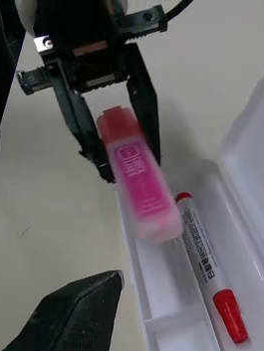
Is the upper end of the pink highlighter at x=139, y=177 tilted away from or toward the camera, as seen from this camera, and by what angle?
Away by 42°.
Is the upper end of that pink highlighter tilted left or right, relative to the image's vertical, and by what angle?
Left by 25°.
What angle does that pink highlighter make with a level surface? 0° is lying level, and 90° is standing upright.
10°.
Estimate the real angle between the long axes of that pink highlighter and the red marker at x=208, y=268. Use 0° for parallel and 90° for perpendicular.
10°.
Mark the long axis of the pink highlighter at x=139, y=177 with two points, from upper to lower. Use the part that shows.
x=107, y=110 and x=169, y=240
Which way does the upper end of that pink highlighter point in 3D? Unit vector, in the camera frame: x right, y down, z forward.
[-0.30, -0.68, 0.66]
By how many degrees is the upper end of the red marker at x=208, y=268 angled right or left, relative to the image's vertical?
Left by 23°.
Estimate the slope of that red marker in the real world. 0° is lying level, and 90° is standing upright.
2°.
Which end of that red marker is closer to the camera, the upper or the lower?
Lower.
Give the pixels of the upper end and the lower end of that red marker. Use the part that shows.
x=177, y=194 and x=240, y=342
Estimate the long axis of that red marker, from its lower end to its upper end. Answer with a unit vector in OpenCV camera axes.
[-0.19, -0.61, 0.77]
